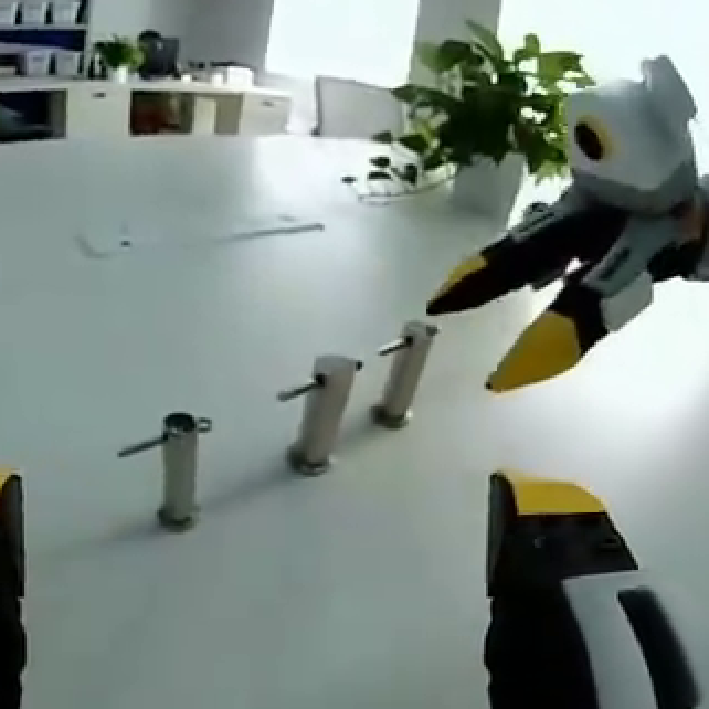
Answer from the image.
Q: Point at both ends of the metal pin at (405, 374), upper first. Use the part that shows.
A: (420, 321) and (387, 427)
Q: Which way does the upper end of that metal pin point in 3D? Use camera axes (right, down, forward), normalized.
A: (0.19, -0.82, -0.53)
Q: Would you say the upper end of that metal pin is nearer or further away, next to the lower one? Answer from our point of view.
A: Nearer.
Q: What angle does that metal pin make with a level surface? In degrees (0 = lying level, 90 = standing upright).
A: 88 degrees.
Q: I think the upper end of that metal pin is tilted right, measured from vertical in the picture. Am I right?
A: Yes.
